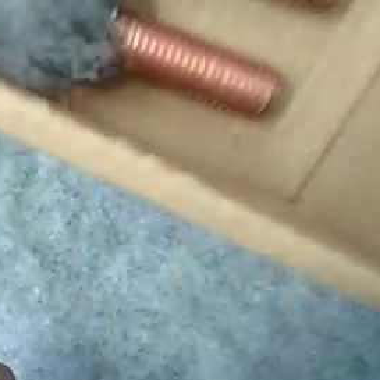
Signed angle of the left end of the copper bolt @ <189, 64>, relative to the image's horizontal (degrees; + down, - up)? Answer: -22
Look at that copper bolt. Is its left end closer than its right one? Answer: Yes
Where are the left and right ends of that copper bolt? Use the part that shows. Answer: <108, 31> and <273, 97>
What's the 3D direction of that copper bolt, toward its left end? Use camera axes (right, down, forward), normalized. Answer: x=-0.88, y=-0.37, z=-0.31
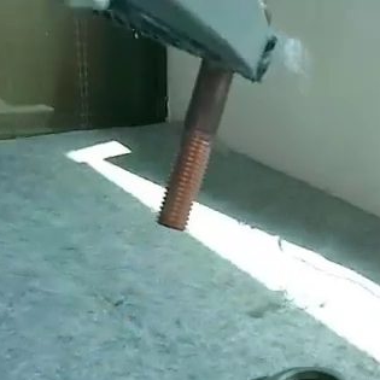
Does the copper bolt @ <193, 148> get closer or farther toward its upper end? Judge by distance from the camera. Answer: Farther
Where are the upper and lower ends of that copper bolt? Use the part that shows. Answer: <217, 64> and <171, 227>
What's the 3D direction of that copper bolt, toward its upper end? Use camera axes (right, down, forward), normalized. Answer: x=0.29, y=-0.95, z=0.09
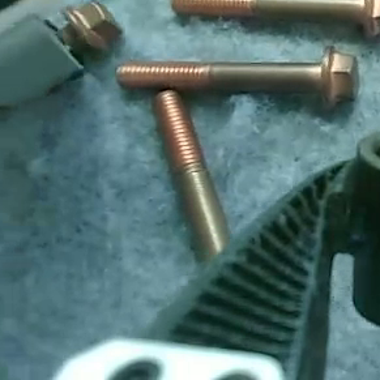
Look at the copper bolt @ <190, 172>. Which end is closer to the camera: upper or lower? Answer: Lower
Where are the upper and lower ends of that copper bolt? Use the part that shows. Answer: <162, 91> and <218, 255>
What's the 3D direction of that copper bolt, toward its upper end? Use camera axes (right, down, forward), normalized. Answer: x=-0.32, y=-0.88, z=0.34
